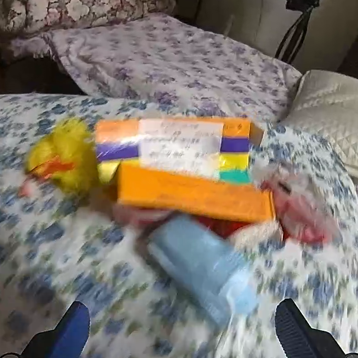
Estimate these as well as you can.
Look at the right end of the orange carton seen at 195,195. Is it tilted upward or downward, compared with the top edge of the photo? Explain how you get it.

Ends: right 275,212; left 115,181
Result: downward

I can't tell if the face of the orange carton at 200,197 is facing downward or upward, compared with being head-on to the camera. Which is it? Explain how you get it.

Normal (right, down, forward): x=0.53, y=-0.30, z=-0.79
Result: upward

